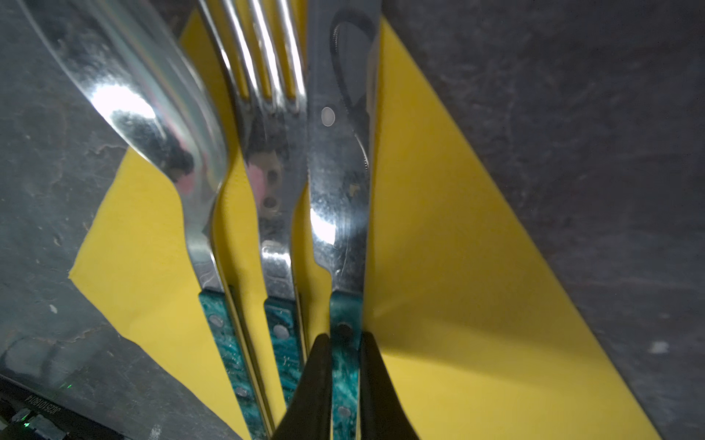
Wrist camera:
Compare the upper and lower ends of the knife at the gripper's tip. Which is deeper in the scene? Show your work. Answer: Ends: lower (347, 439); upper (337, 0)
Axis, upper to lower (right, down, forward): (0.01, 0.92, 0.39)
Result: Lower
